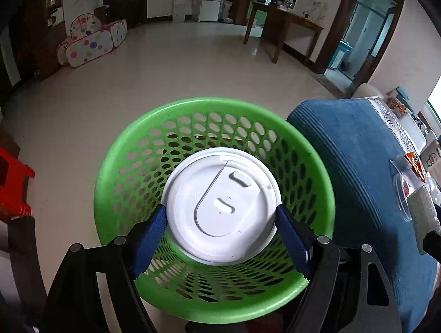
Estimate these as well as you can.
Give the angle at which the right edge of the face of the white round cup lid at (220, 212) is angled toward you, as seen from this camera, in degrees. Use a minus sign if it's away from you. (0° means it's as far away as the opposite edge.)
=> -4
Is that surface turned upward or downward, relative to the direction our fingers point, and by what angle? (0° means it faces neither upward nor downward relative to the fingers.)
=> 24° up
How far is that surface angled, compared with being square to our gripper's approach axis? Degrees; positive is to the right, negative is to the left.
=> 3
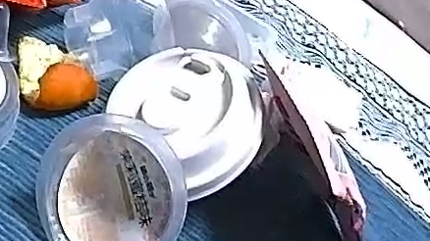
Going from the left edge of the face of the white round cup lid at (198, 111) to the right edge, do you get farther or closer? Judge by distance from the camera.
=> farther
